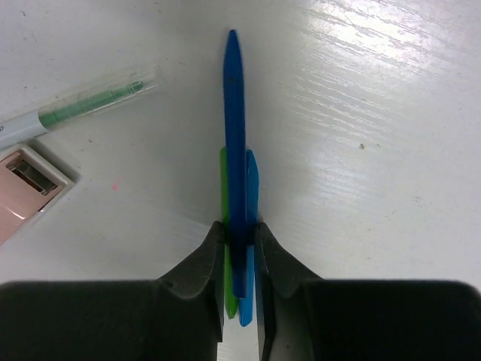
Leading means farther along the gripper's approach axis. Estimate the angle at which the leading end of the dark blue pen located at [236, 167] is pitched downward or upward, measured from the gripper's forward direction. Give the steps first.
Ends: upper [232, 30]; lower [239, 298]
Axis, lower to upper (right, down, forward): (-0.02, -0.91, -0.42)
Fingers: (0.00, -0.74, 0.67)
Result: 67 degrees up
